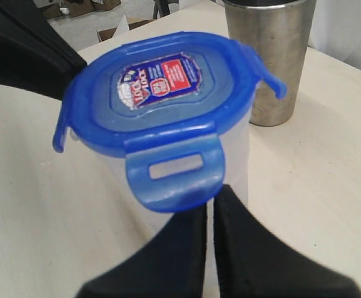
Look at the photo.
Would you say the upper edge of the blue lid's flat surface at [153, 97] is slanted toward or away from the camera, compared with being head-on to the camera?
away

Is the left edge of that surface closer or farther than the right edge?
farther

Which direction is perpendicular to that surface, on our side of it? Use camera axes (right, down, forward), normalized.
(-0.19, -0.66, -0.73)

